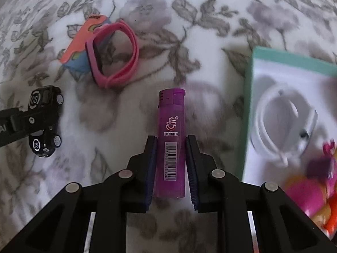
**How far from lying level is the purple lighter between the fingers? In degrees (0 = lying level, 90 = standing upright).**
1 deg

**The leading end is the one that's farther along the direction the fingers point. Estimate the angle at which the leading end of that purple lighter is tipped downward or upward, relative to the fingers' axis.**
54 deg upward

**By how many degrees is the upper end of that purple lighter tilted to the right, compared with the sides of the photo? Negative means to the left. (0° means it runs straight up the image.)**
1

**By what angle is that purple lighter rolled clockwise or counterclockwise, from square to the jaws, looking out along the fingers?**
1 deg clockwise

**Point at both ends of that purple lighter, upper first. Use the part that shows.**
(171, 88) and (170, 197)

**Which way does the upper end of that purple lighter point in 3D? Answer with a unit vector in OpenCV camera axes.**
(0.01, -0.98, 0.19)

